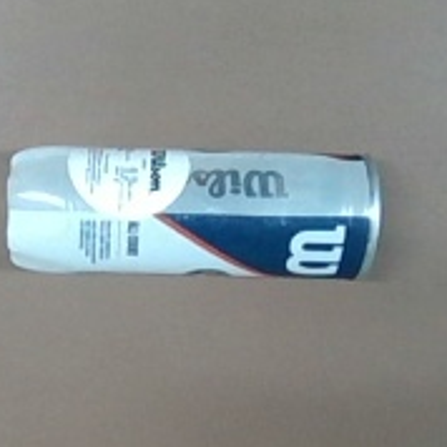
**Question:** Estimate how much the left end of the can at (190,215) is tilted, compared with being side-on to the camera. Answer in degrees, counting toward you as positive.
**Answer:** 5

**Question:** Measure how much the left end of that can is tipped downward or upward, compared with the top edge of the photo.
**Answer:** 1 deg up.

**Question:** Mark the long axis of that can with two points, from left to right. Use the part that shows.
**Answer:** (6,210) and (380,219)

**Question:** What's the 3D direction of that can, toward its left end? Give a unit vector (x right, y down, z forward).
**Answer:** (-0.99, -0.03, -0.12)

